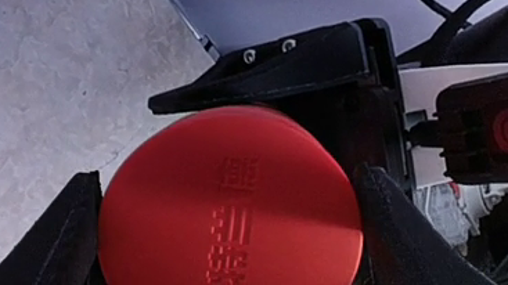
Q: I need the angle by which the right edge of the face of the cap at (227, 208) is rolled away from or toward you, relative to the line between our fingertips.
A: 0 deg
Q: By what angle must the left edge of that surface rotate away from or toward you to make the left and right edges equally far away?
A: 0 deg
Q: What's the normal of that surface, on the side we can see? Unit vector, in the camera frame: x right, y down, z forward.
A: (0.06, -0.01, -1.00)
